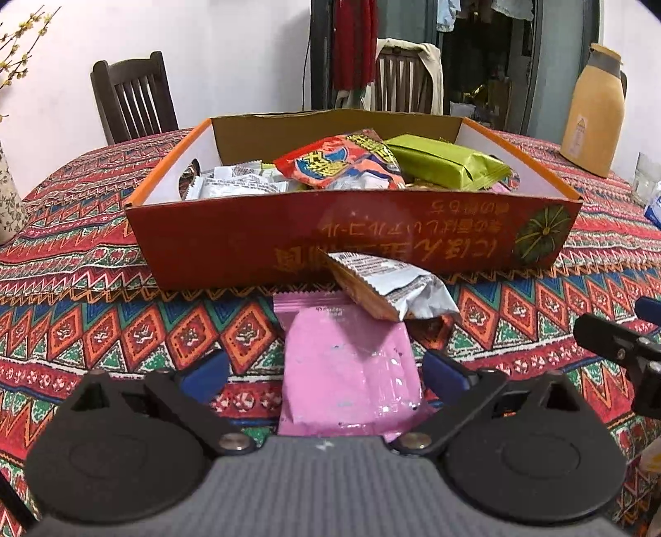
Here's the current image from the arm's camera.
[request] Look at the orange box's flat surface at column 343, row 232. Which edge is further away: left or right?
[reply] the right edge
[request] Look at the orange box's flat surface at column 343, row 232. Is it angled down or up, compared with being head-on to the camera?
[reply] down
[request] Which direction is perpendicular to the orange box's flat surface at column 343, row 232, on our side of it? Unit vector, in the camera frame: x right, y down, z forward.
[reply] (0.12, 0.70, -0.70)
